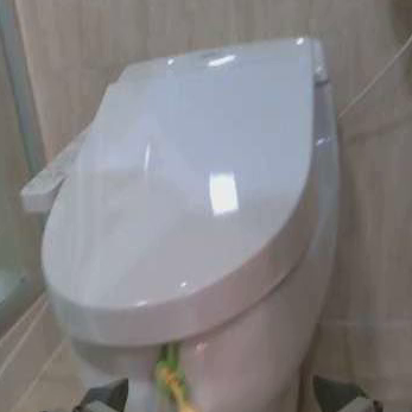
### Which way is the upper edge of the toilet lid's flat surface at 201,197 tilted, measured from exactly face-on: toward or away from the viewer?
Away.

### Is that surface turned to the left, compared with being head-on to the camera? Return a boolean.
True

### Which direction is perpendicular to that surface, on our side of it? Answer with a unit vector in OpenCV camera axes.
x=-0.19, y=-0.82, z=-0.54

